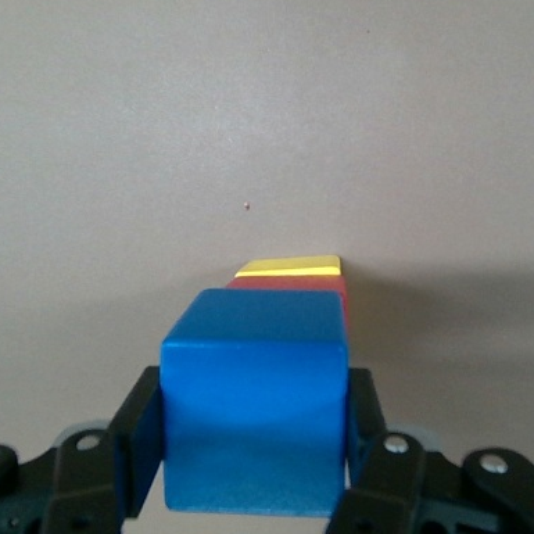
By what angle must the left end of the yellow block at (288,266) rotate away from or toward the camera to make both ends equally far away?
turn it away from the camera by 4°
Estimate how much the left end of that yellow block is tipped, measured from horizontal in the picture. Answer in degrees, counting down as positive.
2
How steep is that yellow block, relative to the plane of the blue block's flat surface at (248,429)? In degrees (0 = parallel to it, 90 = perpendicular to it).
8°
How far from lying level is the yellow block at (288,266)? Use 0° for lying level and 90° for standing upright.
9°
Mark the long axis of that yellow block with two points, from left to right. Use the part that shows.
(236,268) and (340,265)
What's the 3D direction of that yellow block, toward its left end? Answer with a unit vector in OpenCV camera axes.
x=-1.00, y=0.02, z=-0.03
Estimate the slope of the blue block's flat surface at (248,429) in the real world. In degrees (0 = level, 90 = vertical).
5°
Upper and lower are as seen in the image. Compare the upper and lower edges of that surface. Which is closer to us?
upper
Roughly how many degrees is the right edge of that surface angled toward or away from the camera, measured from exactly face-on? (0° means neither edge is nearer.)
toward by 8°
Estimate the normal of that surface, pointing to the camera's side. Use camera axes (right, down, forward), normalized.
x=-0.09, y=0.21, z=-0.97
